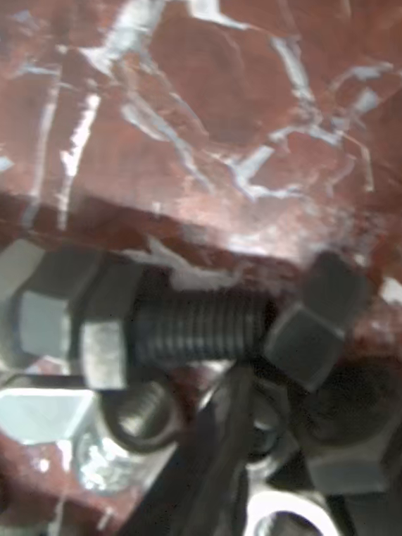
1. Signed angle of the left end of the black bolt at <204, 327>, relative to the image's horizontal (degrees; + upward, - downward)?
-2
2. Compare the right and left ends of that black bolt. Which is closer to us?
right
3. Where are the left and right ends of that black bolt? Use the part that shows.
<132, 329> and <272, 325>
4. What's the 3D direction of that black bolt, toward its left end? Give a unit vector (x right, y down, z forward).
(-0.95, -0.01, 0.30)
